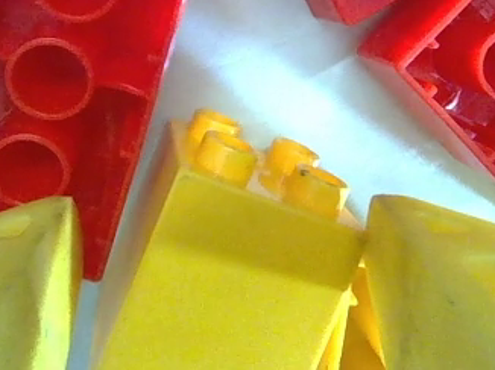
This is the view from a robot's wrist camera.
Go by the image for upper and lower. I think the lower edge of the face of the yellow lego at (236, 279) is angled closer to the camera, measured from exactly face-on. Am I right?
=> Nope
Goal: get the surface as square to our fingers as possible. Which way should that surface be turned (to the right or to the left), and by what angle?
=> Turn it left by 6 degrees
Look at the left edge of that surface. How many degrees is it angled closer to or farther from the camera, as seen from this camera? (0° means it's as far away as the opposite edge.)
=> Closer by 8 degrees
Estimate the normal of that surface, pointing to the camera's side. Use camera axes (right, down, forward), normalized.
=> x=0.14, y=0.36, z=-0.92
